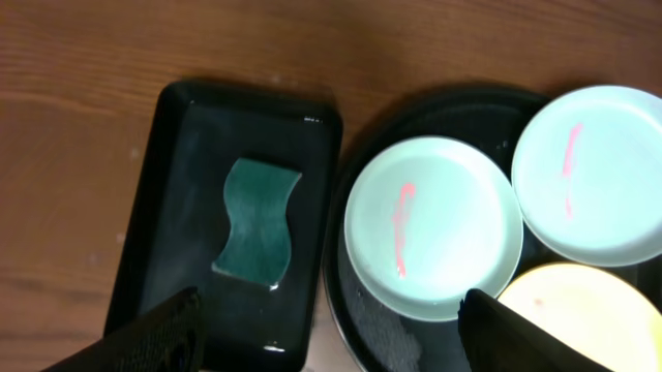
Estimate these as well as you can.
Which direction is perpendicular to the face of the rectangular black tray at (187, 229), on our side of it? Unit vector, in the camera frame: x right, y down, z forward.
(0.03, -0.13, -0.99)
